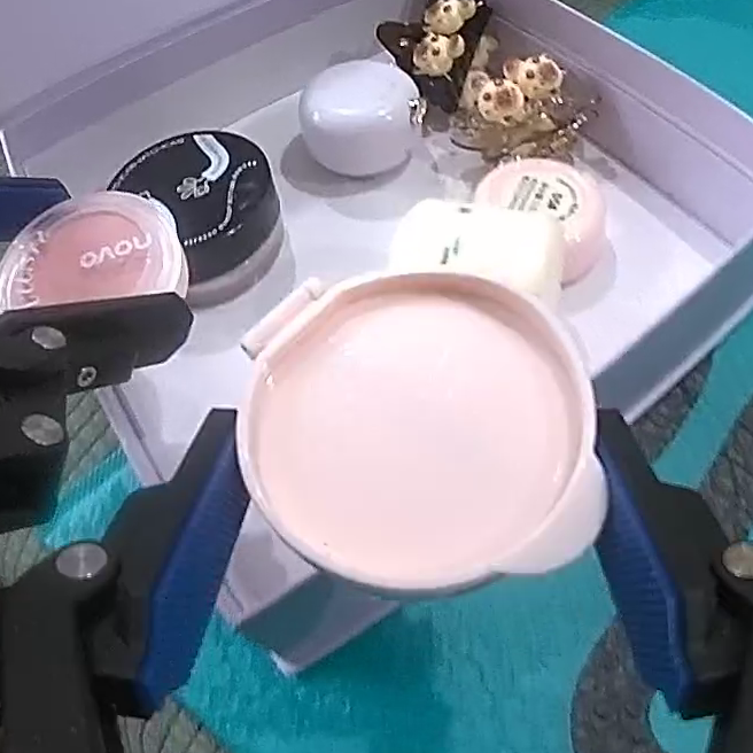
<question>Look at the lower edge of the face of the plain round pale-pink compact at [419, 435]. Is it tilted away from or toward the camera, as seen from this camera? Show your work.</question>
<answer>Normal (right, down, forward): x=-0.10, y=-0.39, z=-0.92
Result: toward</answer>
